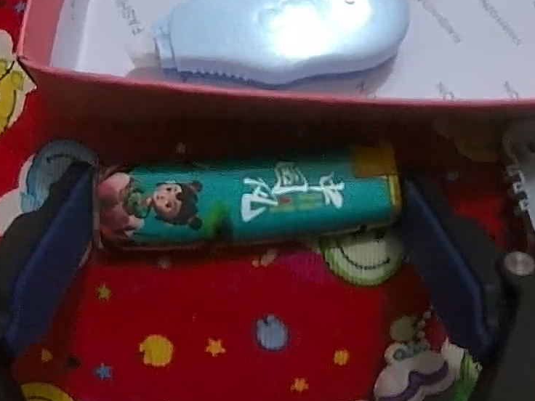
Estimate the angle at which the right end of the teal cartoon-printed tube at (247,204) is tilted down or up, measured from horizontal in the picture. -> 5 degrees up.
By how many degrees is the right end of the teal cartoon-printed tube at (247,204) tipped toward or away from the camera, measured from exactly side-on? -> 3 degrees away from the camera.
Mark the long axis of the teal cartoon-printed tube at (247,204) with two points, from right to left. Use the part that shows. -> (399,183) and (94,212)
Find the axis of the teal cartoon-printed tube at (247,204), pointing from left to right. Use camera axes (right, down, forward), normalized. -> (0.99, -0.10, 0.09)
